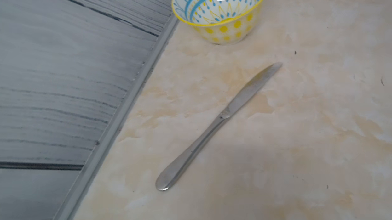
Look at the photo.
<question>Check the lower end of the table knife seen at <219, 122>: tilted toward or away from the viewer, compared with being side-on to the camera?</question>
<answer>Toward.</answer>
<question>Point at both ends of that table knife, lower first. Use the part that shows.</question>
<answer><156, 188> and <278, 59></answer>
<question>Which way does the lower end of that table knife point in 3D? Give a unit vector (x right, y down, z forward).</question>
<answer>[-0.72, 0.68, -0.16]</answer>
